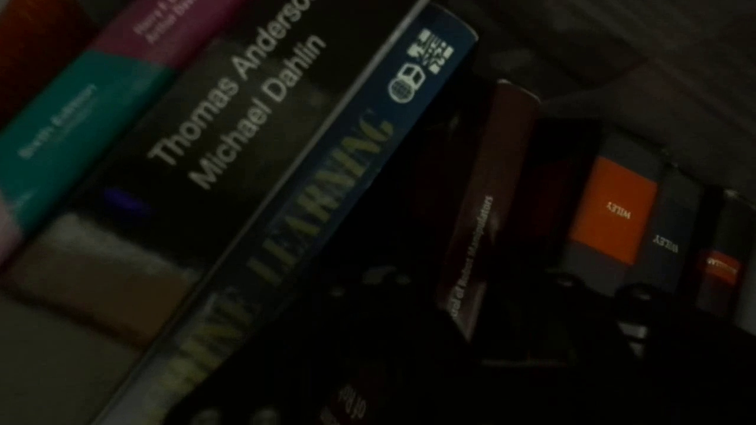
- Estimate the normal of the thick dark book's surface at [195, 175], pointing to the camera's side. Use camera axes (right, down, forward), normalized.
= x=0.24, y=-0.05, z=-0.97
